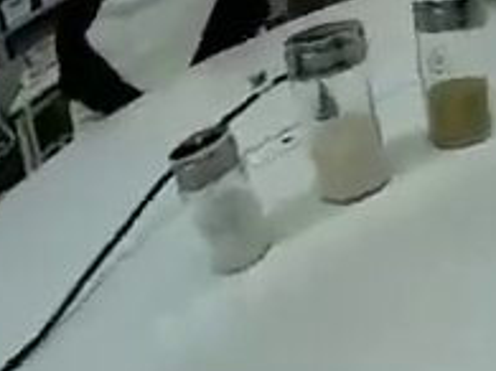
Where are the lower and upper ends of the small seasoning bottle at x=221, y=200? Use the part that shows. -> x=251, y=264 and x=194, y=135
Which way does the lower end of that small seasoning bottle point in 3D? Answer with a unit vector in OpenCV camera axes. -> (0.40, 0.84, 0.37)
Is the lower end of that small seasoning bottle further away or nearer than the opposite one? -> Further away.
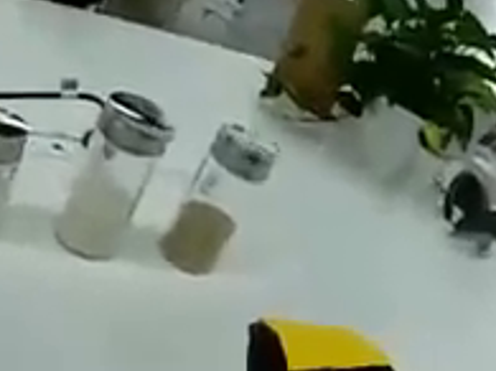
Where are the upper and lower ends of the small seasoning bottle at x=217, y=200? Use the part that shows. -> x=251, y=131 and x=180, y=269
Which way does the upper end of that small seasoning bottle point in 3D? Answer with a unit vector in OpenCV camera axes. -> (0.43, -0.82, -0.37)
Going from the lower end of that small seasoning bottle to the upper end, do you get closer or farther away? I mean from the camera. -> Closer.
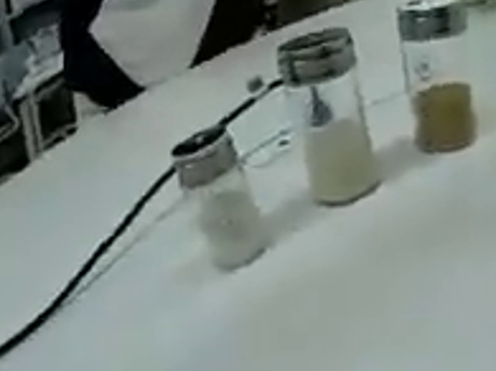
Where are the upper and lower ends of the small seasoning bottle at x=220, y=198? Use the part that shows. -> x=198, y=132 and x=245, y=262
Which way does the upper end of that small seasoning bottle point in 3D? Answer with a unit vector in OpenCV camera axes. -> (-0.32, -0.88, -0.36)
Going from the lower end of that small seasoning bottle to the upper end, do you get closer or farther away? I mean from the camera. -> Closer.
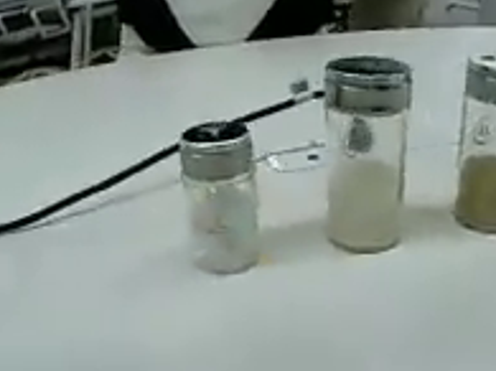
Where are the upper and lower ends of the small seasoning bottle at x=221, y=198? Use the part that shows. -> x=215, y=124 and x=229, y=273
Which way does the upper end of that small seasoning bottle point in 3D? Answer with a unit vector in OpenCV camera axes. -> (-0.06, -0.91, -0.40)
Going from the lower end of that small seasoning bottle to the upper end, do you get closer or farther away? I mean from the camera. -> Closer.
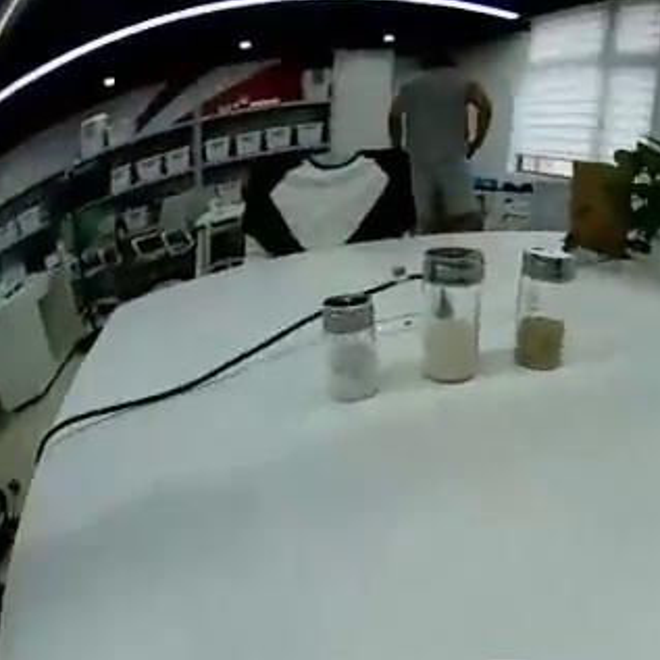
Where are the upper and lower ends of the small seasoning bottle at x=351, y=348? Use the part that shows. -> x=348, y=295 and x=355, y=401
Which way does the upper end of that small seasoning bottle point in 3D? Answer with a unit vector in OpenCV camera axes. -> (-0.10, -0.94, -0.32)
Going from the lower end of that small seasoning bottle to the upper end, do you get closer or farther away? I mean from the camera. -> Closer.
